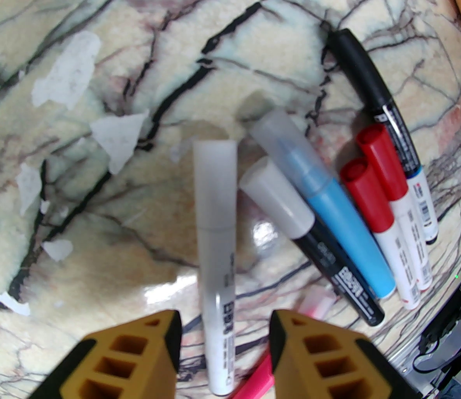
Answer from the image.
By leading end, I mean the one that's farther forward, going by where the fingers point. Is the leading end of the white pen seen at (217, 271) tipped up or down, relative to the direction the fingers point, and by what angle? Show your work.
Ends: upper (215, 139); lower (221, 396)
Axis, lower to upper (right, down, forward): [0.00, -0.97, -0.23]
Fingers: [-0.06, -0.48, 0.87]
Result: Up by 75°.
